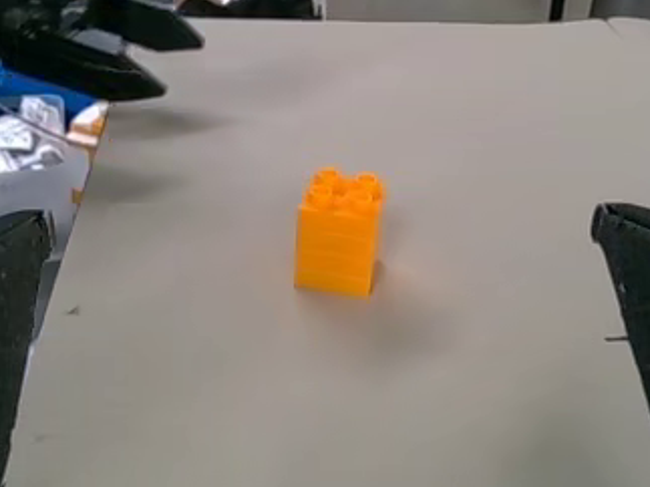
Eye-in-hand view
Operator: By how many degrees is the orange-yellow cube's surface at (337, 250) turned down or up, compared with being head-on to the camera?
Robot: Down by 30°
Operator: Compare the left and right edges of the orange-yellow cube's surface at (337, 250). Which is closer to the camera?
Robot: The right edge
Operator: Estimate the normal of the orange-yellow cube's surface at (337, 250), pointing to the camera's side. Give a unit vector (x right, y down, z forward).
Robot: (-0.17, 0.48, -0.86)
